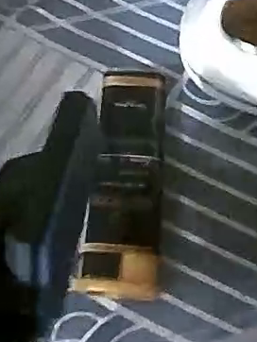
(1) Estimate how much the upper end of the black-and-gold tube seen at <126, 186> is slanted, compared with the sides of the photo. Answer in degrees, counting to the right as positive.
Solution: 6
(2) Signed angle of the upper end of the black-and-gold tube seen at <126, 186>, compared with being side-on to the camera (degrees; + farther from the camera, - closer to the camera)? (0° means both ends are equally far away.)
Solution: 23
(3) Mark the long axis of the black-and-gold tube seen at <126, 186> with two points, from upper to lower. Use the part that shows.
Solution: <137, 69> and <115, 302>
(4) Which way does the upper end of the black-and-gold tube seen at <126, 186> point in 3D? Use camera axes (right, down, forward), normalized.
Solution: [0.09, -0.91, 0.40]
